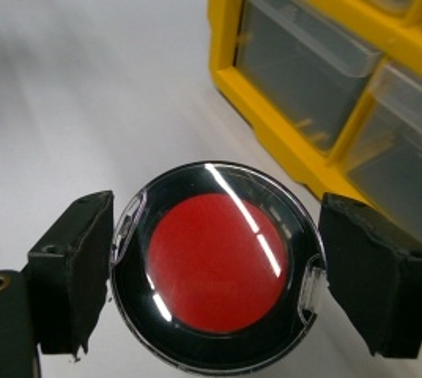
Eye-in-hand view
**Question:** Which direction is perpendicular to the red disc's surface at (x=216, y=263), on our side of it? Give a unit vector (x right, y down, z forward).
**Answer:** (0.01, -0.37, -0.93)

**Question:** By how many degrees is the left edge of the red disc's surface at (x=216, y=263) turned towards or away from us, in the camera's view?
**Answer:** Towards by 1 degree

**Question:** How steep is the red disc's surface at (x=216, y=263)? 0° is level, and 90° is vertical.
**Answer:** 14 degrees

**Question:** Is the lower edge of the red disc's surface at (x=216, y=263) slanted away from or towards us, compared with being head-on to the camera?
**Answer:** Towards

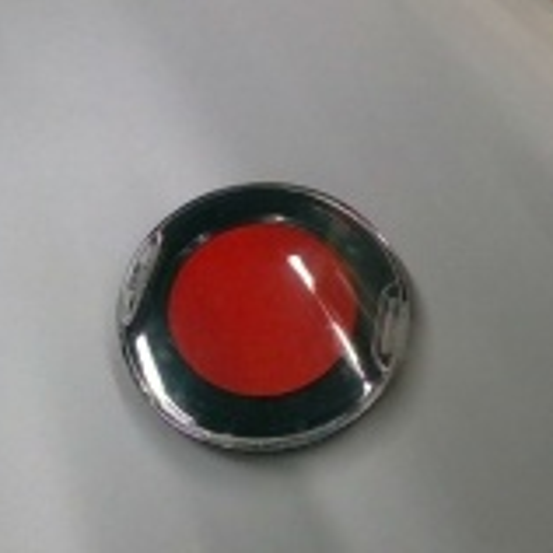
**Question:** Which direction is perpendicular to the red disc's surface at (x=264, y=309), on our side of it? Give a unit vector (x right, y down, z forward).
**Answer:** (-0.05, -0.48, -0.87)

